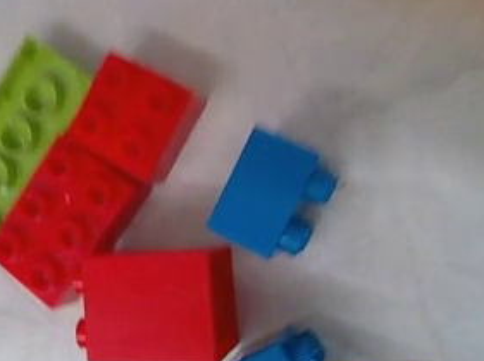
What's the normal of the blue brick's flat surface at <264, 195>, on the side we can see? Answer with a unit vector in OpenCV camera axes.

(-0.20, -0.03, -0.98)

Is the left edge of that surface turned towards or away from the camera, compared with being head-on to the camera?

Away

